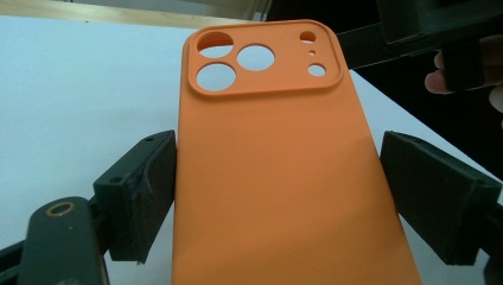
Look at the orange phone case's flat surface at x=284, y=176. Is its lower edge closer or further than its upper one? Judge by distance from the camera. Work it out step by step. Normal (right, down, forward): x=0.00, y=-0.43, z=-0.90
Result: closer
